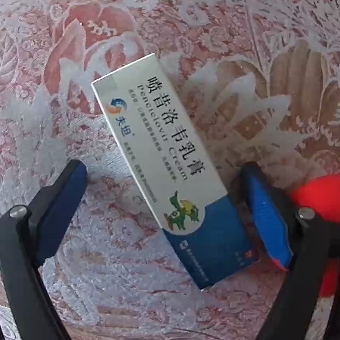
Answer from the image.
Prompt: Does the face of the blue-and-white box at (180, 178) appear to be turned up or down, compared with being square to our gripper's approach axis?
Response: Up.

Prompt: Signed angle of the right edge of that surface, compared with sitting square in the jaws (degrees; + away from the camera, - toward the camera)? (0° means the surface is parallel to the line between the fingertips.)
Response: 0

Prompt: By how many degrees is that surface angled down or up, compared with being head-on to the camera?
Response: Down by 4 degrees.

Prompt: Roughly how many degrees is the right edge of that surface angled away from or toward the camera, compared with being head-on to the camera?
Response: Away by 4 degrees.

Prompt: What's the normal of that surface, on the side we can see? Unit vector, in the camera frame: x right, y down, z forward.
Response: (0.03, 0.04, -1.00)

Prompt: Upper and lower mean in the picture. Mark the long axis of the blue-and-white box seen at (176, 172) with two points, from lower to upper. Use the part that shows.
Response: (229, 276) and (124, 65)

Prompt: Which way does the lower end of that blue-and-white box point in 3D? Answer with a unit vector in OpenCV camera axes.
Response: (0.44, 0.90, 0.04)

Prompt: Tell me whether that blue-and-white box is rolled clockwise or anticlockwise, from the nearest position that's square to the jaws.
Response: Anticlockwise.

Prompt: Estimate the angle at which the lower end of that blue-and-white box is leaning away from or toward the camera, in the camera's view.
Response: Away by 5 degrees.

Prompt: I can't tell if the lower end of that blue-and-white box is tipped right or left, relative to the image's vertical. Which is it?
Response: Right.

